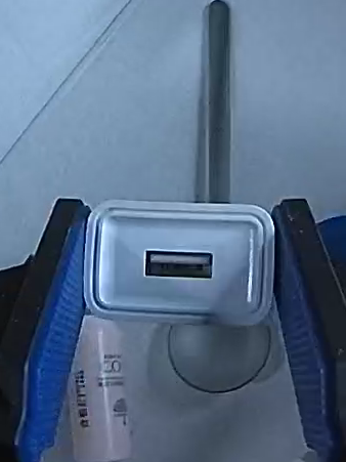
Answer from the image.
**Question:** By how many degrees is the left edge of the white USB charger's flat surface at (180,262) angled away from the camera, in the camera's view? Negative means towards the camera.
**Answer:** 1

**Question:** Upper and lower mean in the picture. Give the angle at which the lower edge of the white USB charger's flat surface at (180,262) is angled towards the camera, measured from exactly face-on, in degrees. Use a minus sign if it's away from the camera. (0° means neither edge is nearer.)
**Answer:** -7

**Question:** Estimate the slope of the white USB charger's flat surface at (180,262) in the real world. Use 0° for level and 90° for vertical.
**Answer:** 18 degrees

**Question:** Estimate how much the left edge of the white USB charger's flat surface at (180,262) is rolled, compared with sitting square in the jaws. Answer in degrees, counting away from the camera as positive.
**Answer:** 1

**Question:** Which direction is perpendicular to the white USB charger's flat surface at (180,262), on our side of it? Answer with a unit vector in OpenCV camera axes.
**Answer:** [-0.03, 0.06, -1.00]

